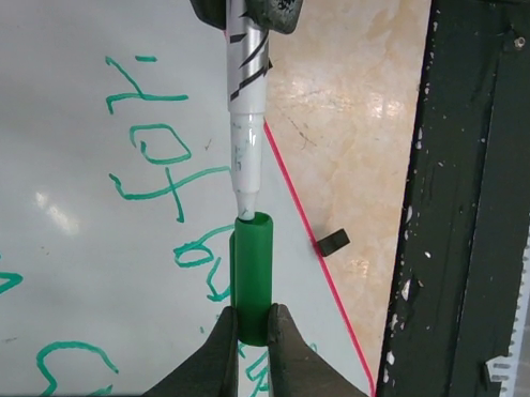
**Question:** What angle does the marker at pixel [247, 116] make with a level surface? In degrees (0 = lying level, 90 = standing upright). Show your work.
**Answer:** Ends: upper [247, 0]; lower [247, 219]
Axis, lower to upper (right, down, forward): (0.02, -0.93, -0.36)
Up: (0.16, -0.05, -0.99)
Result: 24 degrees

